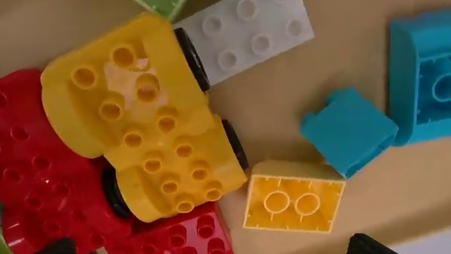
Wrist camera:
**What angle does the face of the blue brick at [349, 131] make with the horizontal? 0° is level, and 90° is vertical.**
44 deg

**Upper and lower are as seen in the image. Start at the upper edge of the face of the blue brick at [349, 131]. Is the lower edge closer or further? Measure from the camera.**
closer

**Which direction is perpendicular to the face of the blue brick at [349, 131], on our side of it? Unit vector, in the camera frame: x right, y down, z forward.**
(-0.45, -0.25, -0.86)

